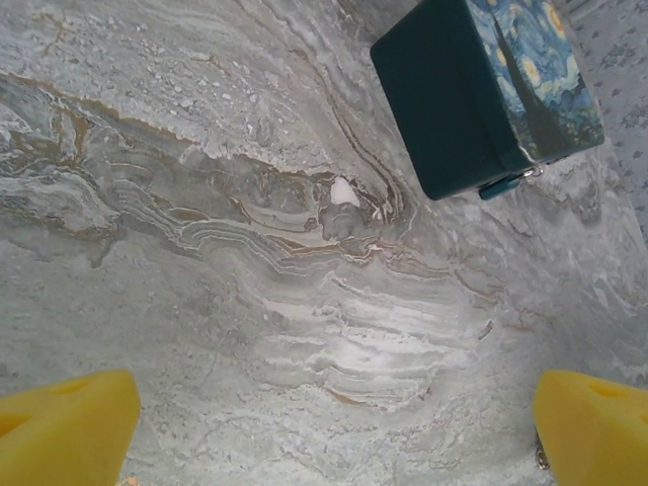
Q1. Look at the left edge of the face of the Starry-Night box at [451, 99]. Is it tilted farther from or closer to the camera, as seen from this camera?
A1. Farther.

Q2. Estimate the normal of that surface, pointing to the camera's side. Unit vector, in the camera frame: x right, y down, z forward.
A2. (-0.76, 0.24, -0.60)

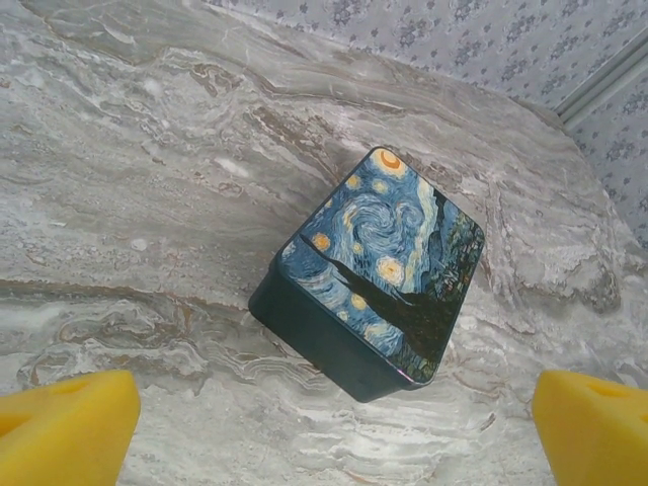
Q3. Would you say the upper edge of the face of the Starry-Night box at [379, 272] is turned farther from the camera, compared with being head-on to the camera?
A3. Yes.

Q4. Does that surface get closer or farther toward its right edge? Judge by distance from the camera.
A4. Farther.

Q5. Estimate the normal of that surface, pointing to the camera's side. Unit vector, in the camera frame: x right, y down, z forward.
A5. (0.41, -0.48, -0.77)

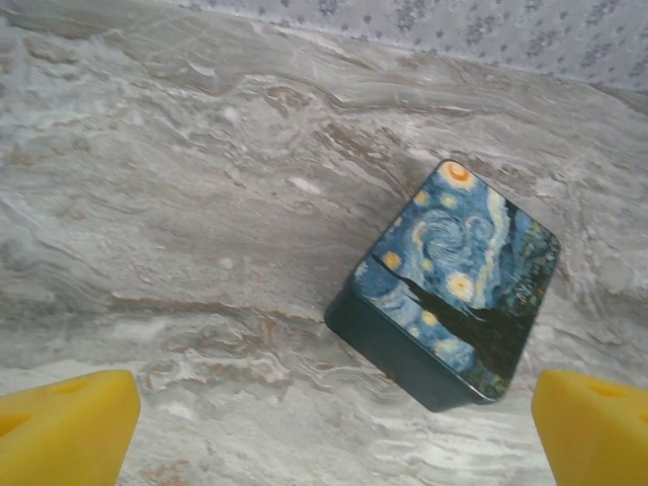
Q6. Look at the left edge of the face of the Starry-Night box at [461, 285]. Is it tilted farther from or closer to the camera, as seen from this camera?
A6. Closer.

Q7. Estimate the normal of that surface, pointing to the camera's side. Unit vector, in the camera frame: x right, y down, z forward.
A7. (0.27, -0.48, -0.84)

